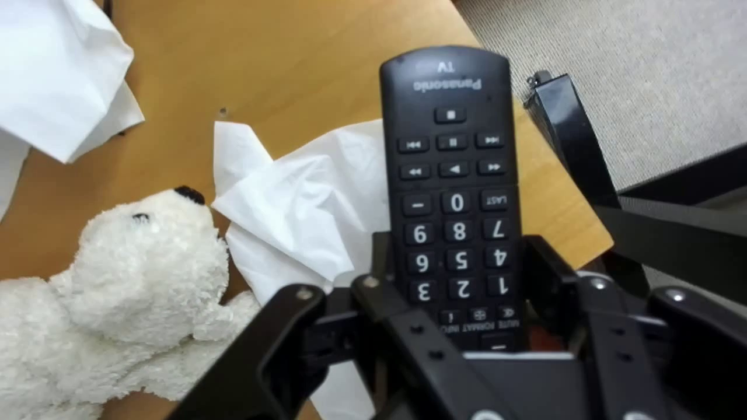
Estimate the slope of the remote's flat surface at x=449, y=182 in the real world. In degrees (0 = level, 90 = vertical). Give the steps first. Normal (right, down, forward): (0.07, -0.08, -0.99)
Up: (-0.06, 0.08, -0.99)
Result: 12°
